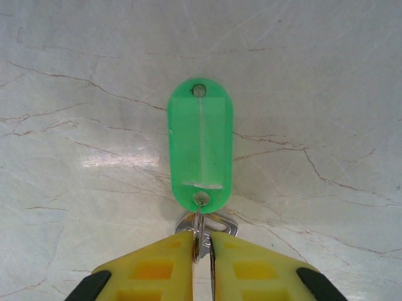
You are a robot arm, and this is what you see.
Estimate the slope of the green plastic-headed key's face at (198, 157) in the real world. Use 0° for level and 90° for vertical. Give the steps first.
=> Normal (right, down, forward): [-0.05, 0.32, -0.95]
Up: [-0.06, 0.40, -0.91]
Result: 5 degrees
